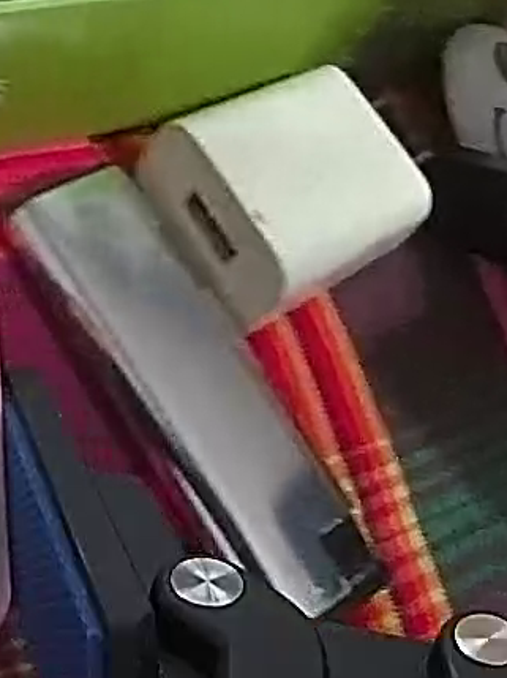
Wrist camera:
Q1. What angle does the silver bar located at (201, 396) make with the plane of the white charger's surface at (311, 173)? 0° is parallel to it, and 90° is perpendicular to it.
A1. 4°

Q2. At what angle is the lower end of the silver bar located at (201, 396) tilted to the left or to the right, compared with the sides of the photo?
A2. 35° to the right

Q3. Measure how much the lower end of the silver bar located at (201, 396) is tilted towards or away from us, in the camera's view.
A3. 7° towards us

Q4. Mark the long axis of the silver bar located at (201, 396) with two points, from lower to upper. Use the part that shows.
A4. (344, 611) and (49, 183)

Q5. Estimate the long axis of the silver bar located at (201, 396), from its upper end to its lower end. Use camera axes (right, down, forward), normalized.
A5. [0.60, 0.79, -0.12]

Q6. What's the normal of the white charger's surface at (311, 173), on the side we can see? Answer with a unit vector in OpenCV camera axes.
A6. [0.49, -0.40, -0.77]

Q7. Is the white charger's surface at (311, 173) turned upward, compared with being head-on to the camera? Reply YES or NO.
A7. YES

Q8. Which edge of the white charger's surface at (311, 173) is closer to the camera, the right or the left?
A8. the left edge

